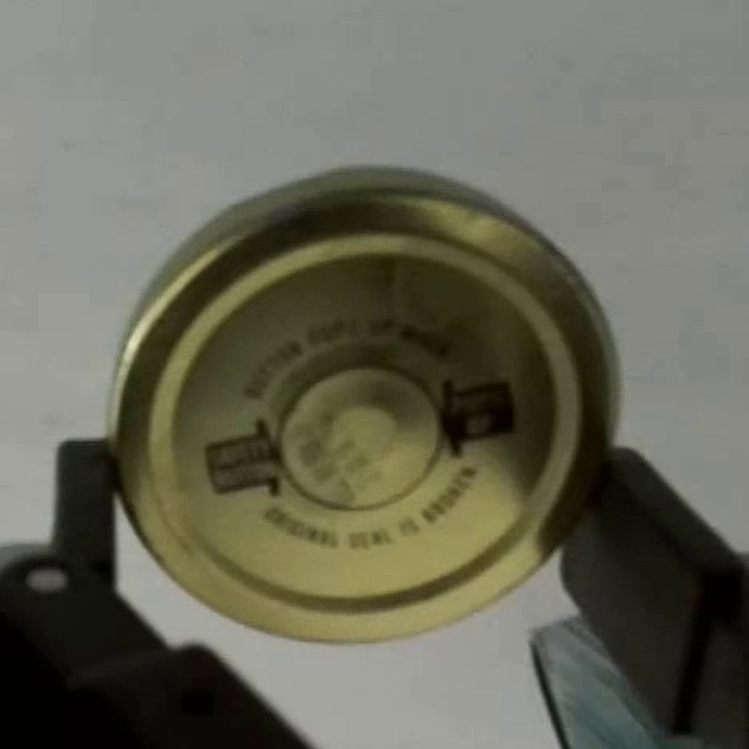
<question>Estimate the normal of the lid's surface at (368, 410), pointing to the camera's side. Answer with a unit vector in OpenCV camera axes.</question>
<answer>x=0.18, y=0.39, z=-0.90</answer>
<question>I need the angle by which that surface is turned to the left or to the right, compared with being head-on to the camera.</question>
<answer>to the right by 11°</answer>
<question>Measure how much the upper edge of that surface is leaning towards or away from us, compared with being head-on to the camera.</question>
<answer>towards us by 25°</answer>
